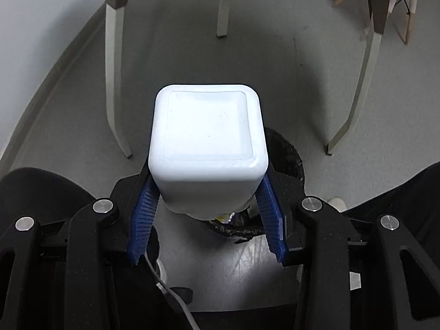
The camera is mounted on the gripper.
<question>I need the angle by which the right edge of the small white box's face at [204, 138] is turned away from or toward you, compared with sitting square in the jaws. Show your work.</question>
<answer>Normal (right, down, forward): x=0.05, y=-0.35, z=-0.93
Line between the fingertips: x=1.00, y=0.00, z=0.07
Result: 1 degree toward me</answer>
